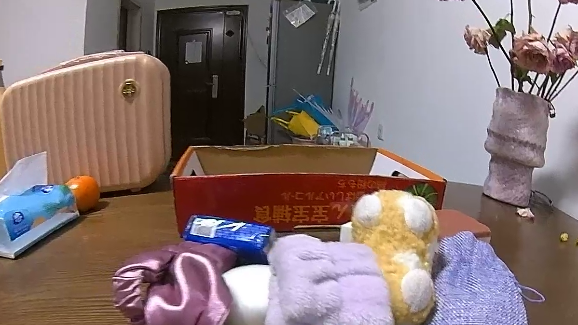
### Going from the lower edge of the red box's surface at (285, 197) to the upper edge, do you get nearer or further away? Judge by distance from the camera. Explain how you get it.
Normal (right, down, forward): [0.17, 0.23, -0.96]
Result: nearer

